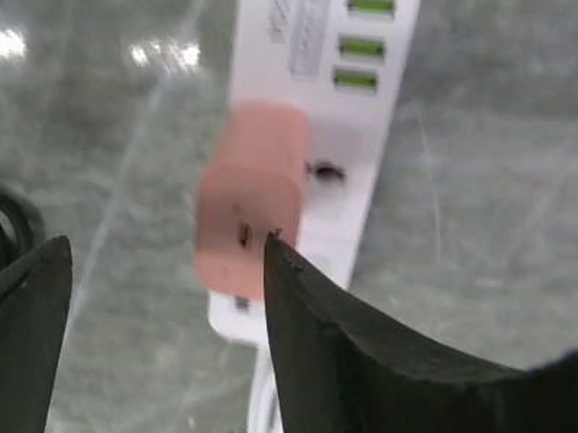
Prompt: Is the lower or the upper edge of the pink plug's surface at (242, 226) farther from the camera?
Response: The lower edge

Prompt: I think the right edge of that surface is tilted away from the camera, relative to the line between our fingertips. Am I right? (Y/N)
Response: N

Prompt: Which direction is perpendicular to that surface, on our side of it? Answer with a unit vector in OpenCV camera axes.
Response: x=-0.05, y=0.51, z=-0.86

